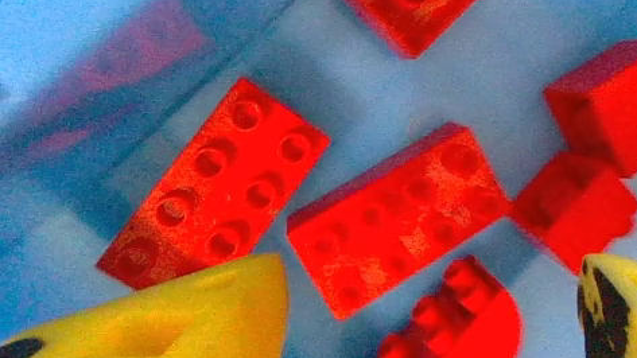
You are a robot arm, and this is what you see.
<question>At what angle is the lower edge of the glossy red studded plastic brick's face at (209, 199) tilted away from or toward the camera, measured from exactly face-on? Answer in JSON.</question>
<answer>{"direction": "away", "degrees": 14}</answer>
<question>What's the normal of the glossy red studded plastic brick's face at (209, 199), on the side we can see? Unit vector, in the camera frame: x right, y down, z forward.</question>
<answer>x=0.08, y=0.20, z=-0.98</answer>
